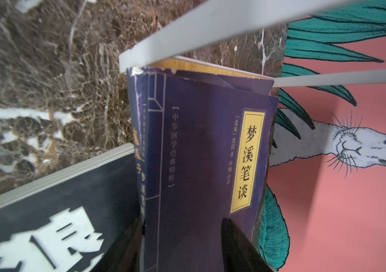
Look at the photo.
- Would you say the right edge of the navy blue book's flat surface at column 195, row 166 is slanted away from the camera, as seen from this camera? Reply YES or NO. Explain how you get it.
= Normal (right, down, forward): [0.62, 0.16, -0.77]
Result: YES
